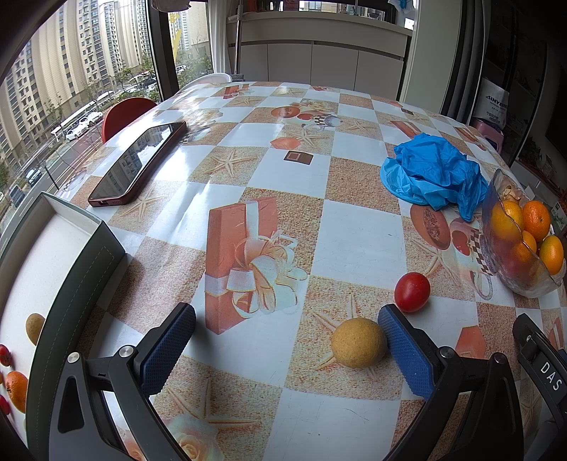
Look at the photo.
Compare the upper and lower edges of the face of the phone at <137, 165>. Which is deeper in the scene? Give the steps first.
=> Normal (right, down, forward): x=0.01, y=-0.61, z=-0.79
Result: Upper.
